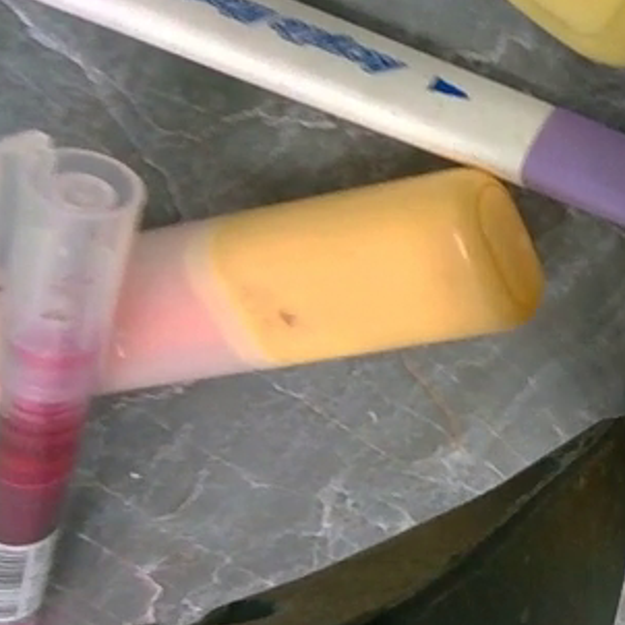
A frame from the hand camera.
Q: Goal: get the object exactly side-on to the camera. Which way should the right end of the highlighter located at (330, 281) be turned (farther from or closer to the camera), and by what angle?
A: turn it 39° farther from the camera
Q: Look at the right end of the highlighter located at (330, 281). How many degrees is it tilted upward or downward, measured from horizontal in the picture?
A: 11° up
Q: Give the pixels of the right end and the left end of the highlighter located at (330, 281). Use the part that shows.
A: (533, 241) and (77, 329)
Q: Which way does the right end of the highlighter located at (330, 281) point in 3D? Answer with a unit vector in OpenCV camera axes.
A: x=0.76, y=-0.17, z=-0.62
